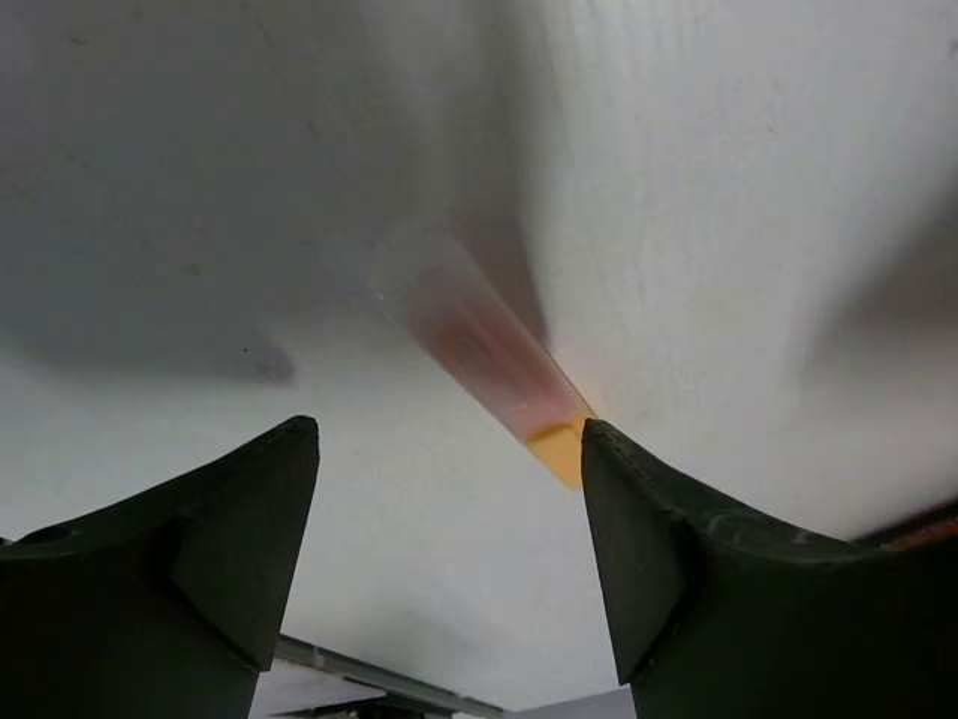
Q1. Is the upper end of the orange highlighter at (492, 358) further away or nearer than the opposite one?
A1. Nearer

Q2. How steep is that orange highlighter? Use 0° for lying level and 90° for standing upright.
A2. 6°

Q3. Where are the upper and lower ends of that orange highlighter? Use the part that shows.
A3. (387, 247) and (598, 470)

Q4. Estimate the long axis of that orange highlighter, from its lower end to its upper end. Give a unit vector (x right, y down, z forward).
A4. x=-0.53, y=-0.54, z=-0.65

